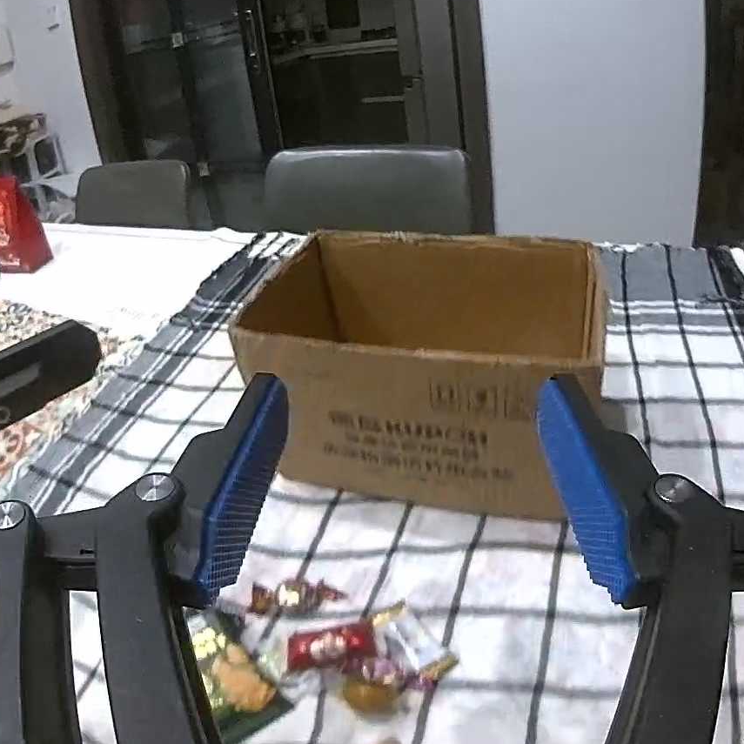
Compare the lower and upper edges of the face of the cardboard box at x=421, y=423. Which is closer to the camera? upper
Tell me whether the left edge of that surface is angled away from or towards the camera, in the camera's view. away
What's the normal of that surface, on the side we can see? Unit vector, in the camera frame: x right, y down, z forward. [-0.34, 0.65, -0.68]
